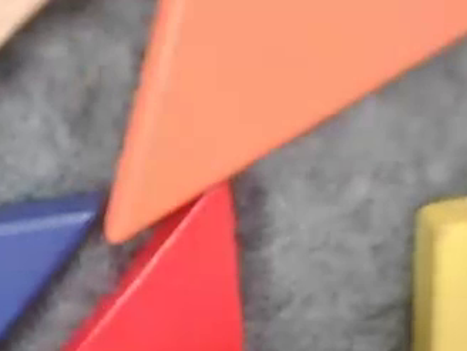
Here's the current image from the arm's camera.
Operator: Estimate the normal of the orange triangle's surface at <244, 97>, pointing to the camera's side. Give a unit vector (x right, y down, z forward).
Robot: [0.26, 0.33, -0.91]
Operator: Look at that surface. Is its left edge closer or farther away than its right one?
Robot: Closer.
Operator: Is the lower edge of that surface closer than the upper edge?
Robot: No.
